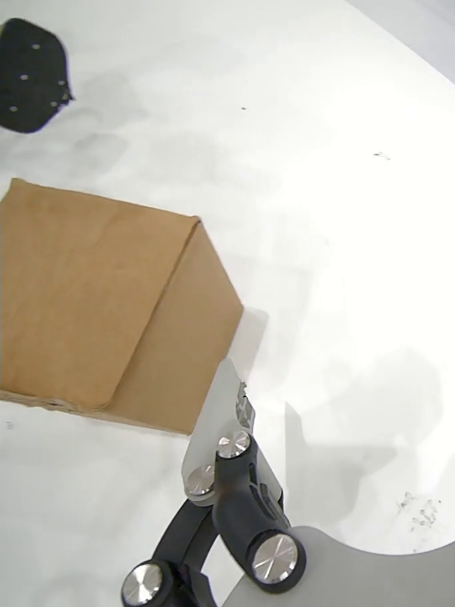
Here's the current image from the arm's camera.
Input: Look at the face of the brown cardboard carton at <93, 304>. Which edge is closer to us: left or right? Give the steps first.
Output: Normal (right, down, forward): x=-0.24, y=-0.41, z=-0.88
Result: the right edge
